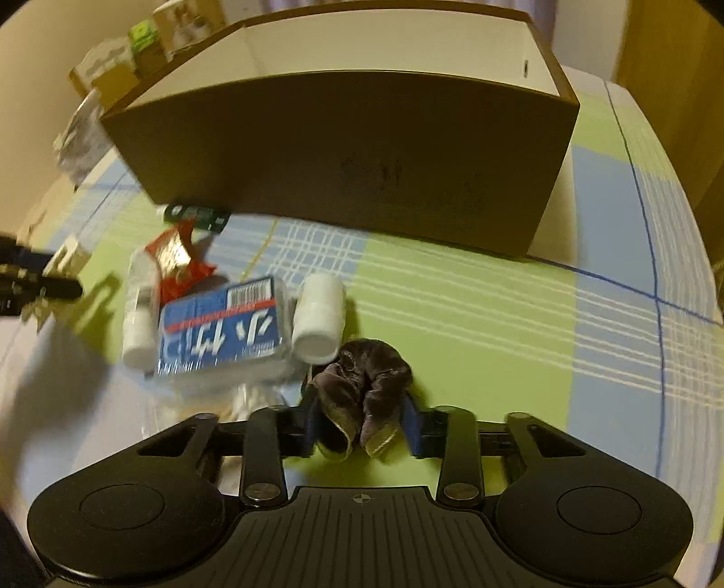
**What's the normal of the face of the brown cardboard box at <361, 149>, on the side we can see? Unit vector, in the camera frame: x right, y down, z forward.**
[-0.30, 0.84, -0.46]

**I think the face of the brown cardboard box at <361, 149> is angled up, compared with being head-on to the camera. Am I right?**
Nope.

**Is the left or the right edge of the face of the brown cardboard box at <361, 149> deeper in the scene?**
The left edge.

